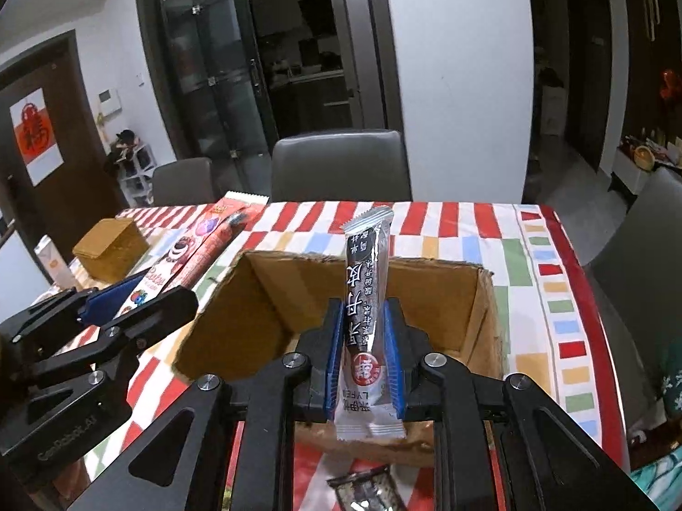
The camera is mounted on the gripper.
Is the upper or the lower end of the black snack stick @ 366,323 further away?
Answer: upper
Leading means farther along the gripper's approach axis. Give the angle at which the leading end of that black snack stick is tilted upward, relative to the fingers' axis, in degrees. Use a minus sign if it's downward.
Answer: 48
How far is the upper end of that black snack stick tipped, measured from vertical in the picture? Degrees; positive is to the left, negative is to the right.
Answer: 0
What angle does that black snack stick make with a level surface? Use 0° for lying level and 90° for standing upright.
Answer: 25 degrees
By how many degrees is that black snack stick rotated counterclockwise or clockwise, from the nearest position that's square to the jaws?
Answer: 1 degree CW
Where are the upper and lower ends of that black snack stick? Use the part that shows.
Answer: 366,205 and 365,439
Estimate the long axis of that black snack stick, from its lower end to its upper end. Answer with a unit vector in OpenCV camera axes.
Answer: [0.04, -0.92, 0.38]
